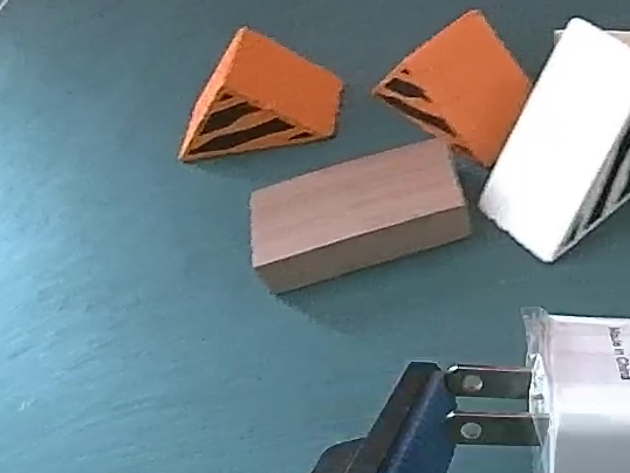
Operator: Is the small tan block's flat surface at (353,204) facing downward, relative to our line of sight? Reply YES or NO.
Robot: NO
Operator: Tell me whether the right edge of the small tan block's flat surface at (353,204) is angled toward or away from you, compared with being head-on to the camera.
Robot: toward me
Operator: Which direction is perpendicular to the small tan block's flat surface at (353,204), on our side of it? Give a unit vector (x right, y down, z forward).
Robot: (-0.32, -0.58, -0.75)
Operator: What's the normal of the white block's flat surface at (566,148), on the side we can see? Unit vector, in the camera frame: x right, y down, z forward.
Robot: (-0.79, -0.02, -0.61)
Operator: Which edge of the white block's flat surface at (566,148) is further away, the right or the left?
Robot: the left edge
